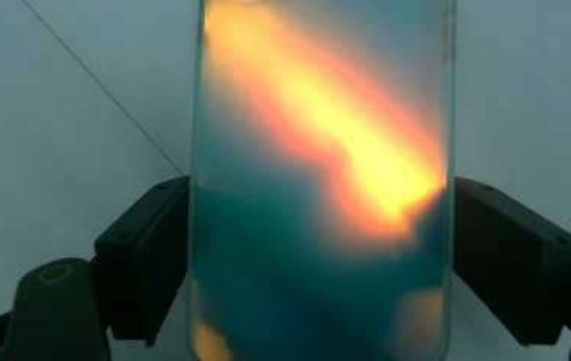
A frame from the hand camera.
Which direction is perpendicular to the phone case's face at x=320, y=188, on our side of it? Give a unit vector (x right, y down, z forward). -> x=-0.02, y=-0.08, z=-1.00
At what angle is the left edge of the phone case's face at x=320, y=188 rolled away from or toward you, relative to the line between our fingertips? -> 2 degrees away from me
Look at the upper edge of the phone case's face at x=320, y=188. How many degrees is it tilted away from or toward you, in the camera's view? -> 3 degrees away from me
